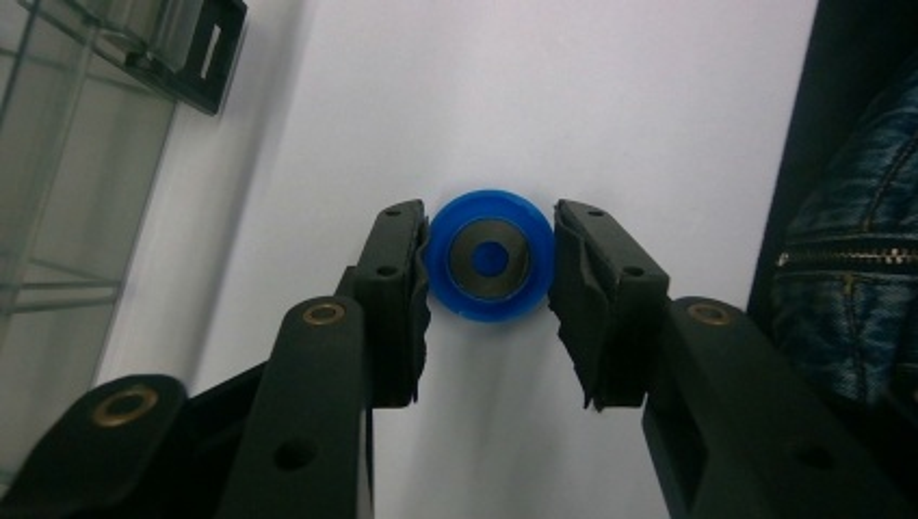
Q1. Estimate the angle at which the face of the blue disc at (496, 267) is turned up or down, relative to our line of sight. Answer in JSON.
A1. {"direction": "down", "degrees": 3}

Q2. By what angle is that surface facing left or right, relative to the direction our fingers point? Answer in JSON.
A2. {"direction": "none", "degrees": 0}

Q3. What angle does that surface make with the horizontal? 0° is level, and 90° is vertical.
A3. 4 degrees

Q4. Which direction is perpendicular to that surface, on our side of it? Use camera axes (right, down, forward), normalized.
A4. [0.00, 0.03, -1.00]

